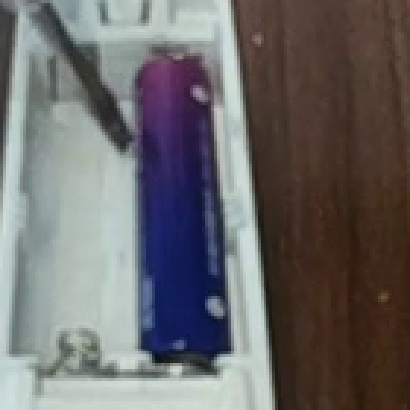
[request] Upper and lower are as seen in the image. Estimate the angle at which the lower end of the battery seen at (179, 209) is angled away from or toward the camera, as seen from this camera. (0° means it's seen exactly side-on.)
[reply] toward by 37°
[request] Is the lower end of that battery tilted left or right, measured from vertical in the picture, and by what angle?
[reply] right by 4°
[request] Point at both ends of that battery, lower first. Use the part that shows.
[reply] (190, 365) and (167, 53)
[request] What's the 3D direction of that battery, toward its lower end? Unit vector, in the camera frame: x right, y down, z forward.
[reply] x=0.07, y=0.80, z=-0.59
